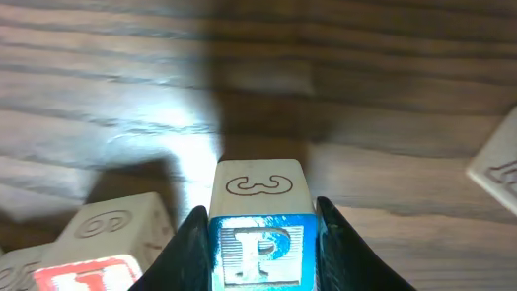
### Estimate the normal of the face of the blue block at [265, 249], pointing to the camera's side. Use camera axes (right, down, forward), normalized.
x=0.05, y=0.37, z=-0.93

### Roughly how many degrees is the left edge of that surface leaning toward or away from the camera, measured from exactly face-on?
Toward the camera by 5 deg.

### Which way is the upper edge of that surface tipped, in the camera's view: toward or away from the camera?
Toward the camera.

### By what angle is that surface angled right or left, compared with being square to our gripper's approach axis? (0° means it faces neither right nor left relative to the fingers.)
Right by 3 deg.

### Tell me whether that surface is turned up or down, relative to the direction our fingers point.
Up.

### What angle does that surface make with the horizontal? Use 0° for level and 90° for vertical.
5 deg.

